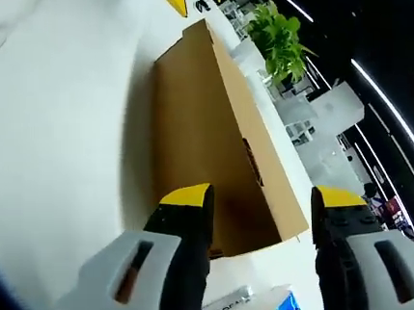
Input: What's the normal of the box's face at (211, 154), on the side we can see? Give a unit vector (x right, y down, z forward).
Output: (-0.62, -0.27, -0.74)
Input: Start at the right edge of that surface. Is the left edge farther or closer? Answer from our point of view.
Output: farther
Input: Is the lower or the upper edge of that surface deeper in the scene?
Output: upper
